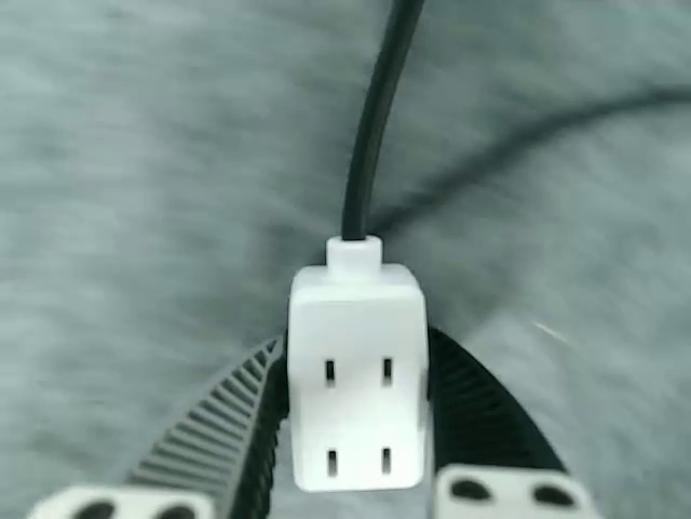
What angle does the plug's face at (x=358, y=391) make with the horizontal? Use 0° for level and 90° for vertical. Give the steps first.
Normal (right, down, forward): [0.03, 0.24, -0.97]
Up: [0.09, 0.32, -0.94]
Result: 6°.
